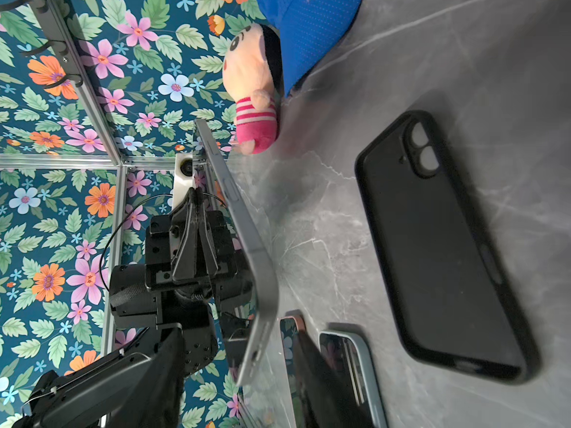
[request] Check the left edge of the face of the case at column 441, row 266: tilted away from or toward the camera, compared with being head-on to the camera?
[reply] away
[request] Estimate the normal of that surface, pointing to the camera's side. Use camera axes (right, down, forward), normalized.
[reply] x=-0.92, y=0.03, z=-0.40
